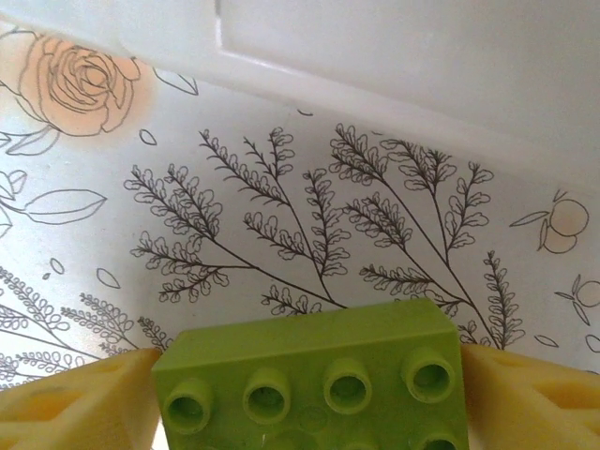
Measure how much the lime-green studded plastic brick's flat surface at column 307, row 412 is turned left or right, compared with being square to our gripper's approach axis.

2 degrees left

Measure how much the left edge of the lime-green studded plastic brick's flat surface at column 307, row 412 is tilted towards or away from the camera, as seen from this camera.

1 degree away from the camera

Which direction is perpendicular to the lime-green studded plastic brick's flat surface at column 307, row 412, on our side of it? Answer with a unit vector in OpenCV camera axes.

x=-0.04, y=0.05, z=-1.00

